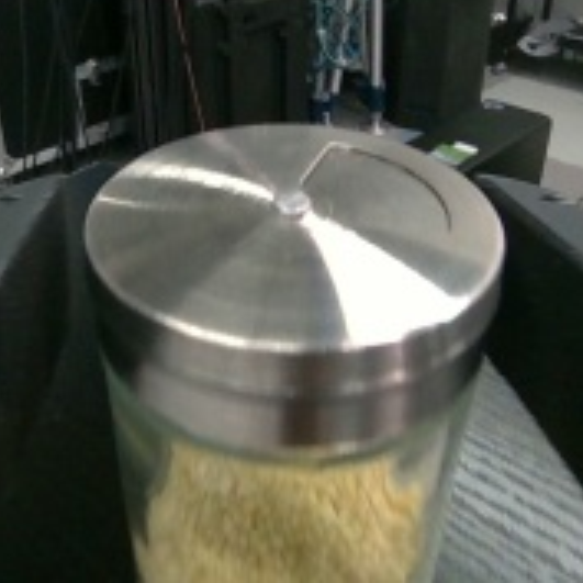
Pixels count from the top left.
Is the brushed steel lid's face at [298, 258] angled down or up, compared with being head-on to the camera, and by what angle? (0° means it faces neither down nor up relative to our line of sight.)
up by 52 degrees
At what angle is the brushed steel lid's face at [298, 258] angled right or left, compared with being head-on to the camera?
right by 4 degrees
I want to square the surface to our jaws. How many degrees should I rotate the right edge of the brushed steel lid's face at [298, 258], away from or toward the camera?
turn it away from the camera by 2 degrees
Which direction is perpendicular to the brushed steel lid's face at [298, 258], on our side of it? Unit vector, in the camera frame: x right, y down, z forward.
[0.04, -0.76, -0.65]
